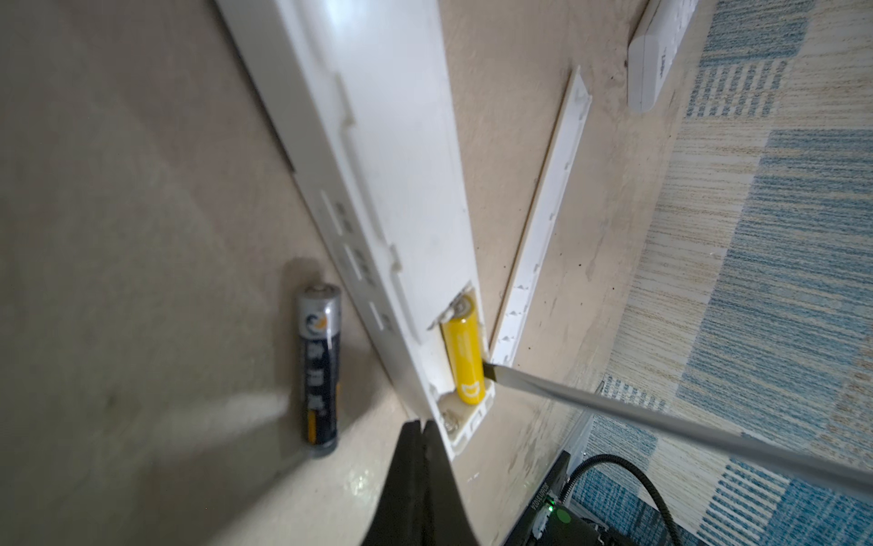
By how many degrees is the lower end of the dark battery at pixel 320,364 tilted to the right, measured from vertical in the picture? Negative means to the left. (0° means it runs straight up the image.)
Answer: 1
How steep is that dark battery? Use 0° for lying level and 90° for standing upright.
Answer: 1°
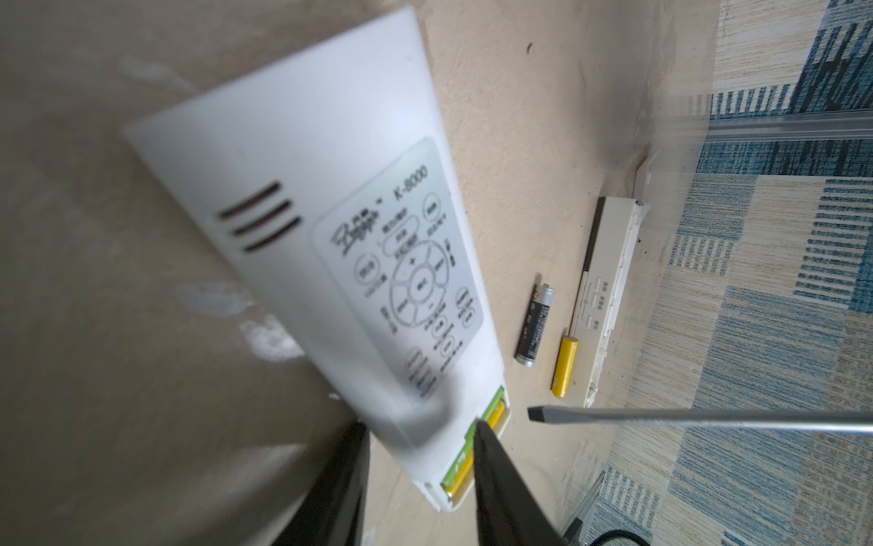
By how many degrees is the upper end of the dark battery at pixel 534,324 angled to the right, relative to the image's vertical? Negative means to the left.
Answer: 16
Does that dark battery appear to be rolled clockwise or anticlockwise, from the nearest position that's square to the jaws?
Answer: clockwise
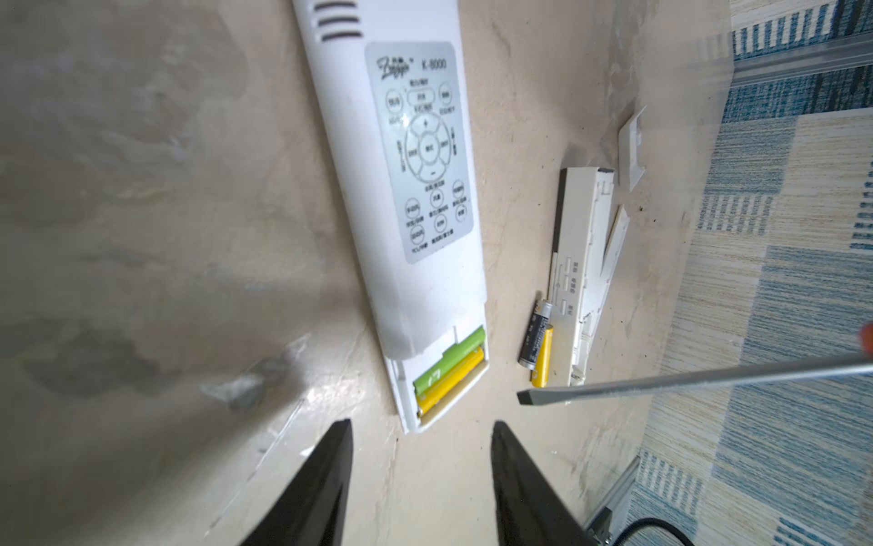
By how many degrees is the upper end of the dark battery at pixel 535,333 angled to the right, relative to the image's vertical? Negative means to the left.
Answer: 17
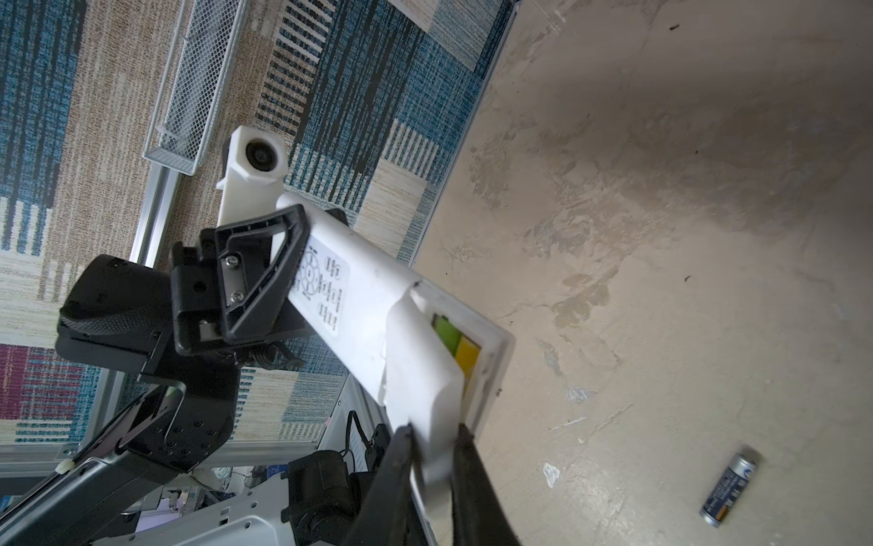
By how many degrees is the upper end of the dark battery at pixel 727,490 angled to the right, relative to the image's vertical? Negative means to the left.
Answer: 32
